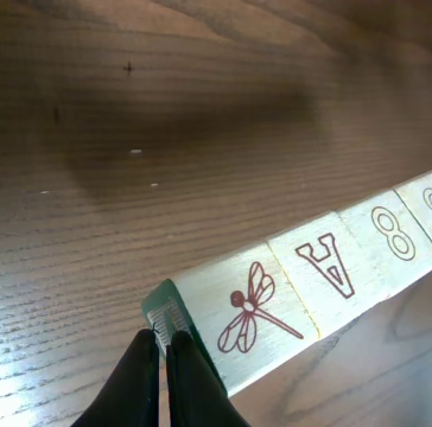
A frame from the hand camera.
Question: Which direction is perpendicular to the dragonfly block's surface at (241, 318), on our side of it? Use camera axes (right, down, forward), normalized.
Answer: (0.45, -0.43, -0.78)

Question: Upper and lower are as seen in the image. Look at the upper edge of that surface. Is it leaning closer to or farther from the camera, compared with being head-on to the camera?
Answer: Farther.

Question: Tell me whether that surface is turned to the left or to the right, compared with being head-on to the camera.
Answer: Right.

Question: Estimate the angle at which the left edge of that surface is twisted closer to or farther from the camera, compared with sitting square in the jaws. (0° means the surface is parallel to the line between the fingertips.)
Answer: 20° closer.

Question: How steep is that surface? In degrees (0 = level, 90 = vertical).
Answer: 33°.

